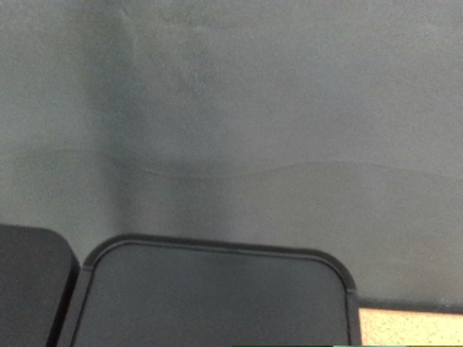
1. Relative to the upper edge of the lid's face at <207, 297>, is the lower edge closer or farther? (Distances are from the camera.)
Closer.
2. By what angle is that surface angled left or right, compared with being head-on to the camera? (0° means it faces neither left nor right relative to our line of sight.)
Right by 1 deg.
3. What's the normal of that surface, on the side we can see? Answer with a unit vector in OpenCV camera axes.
[0.06, -0.60, -0.79]
